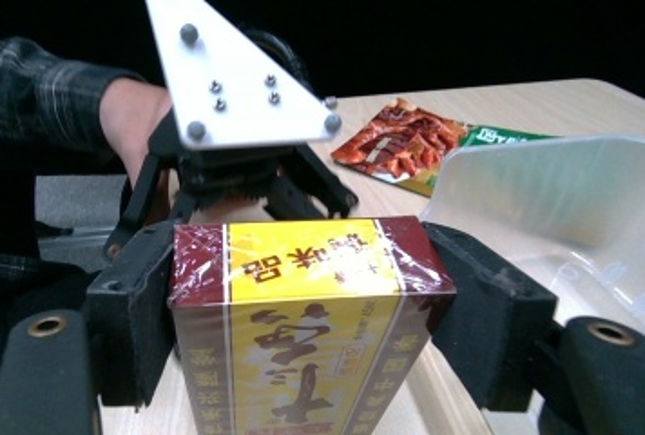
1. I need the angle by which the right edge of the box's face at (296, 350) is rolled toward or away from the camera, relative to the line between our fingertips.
Away by 5 degrees.
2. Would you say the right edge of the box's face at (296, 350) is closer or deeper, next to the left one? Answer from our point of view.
Deeper.
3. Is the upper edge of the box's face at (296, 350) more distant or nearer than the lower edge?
Nearer.
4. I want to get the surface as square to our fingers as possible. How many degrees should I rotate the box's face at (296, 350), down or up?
Turn it up by 24 degrees.
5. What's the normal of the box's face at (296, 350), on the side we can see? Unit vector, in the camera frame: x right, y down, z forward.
x=0.20, y=0.66, z=-0.72
